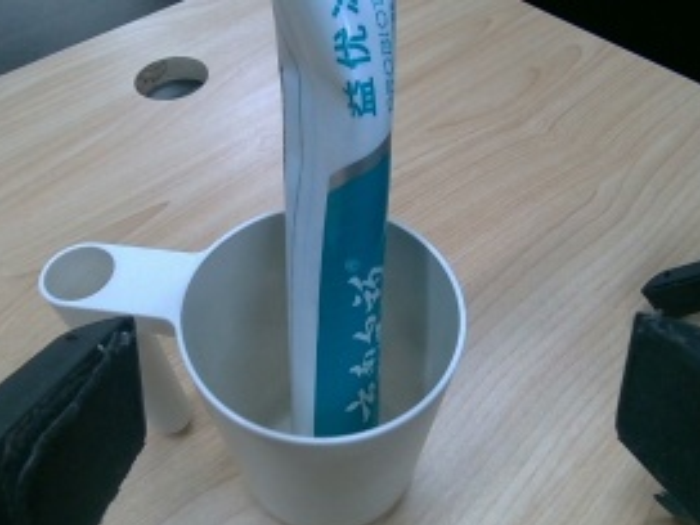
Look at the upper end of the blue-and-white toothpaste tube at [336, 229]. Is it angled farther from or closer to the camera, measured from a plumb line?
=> farther
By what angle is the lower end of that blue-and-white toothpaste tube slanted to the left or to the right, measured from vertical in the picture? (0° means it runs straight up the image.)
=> 0°
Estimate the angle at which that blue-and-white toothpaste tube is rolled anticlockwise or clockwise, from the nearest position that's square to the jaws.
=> 1° anticlockwise
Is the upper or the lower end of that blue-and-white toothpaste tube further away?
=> lower
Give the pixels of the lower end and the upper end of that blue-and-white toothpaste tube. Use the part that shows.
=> [336, 436] and [336, 0]
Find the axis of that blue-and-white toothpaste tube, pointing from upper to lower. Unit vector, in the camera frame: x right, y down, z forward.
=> [-0.01, 0.91, 0.42]
